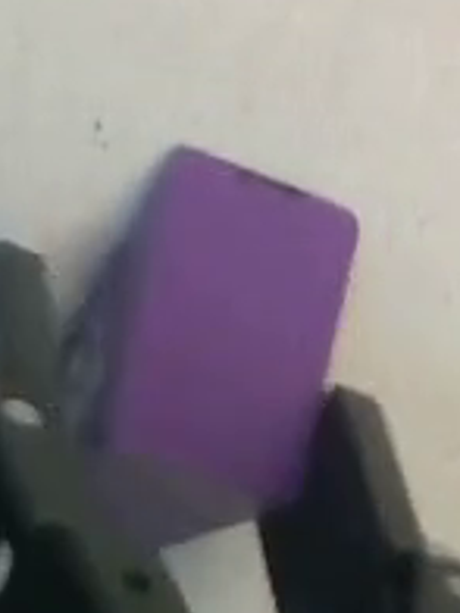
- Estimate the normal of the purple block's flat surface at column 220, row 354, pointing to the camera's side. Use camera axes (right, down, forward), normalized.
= (0.36, -0.43, -0.83)
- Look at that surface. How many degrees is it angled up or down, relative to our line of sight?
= 26 degrees up
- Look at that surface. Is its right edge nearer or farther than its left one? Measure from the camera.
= farther
